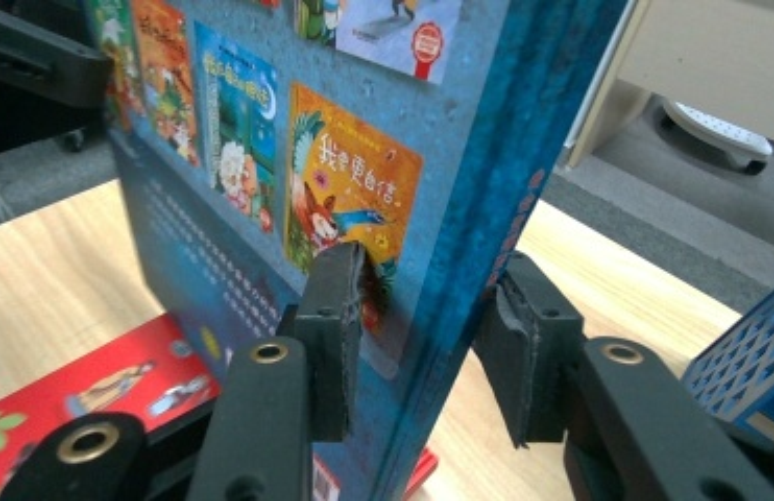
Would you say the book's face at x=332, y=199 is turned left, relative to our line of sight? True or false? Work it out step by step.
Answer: Normal (right, down, forward): x=-0.71, y=0.31, z=-0.63
Result: True.
